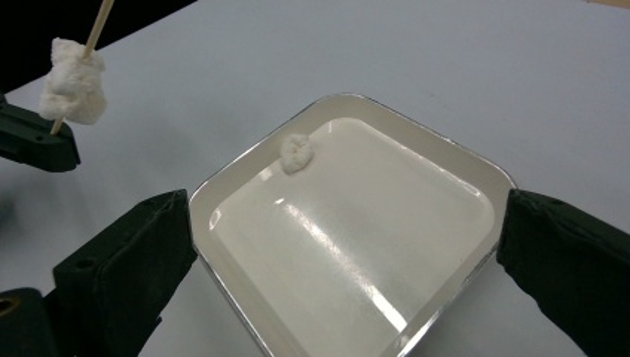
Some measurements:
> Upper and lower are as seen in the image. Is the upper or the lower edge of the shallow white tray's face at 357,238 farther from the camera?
upper
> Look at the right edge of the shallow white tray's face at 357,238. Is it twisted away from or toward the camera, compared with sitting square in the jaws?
toward
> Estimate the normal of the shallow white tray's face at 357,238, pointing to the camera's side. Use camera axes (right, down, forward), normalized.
[-0.20, -0.61, -0.77]
